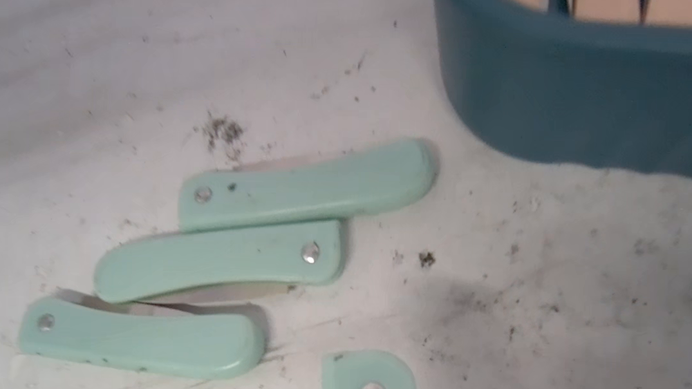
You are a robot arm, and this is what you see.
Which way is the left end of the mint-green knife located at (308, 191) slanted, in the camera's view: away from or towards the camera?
Away.

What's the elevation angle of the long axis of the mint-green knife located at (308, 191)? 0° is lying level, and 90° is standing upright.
0 degrees.

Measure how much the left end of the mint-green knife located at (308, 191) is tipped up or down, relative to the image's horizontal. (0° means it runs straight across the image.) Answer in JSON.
{"direction": "down", "degrees": 8}

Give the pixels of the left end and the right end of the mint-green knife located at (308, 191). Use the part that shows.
(175, 210) and (435, 173)

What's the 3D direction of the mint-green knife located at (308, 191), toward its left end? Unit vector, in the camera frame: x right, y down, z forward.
(-0.98, 0.13, 0.14)

